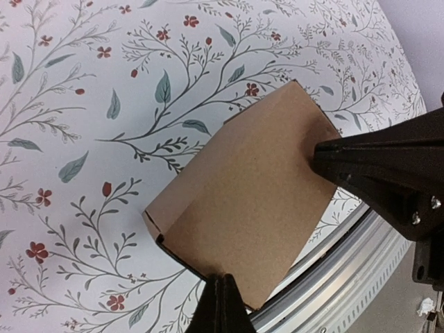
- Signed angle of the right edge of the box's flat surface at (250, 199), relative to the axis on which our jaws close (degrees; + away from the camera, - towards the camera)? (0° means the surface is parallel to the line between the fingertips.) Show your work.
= Normal (right, down, forward): (0.30, -0.13, -0.94)
Line between the fingertips: (1.00, 0.00, 0.01)
Result: 17
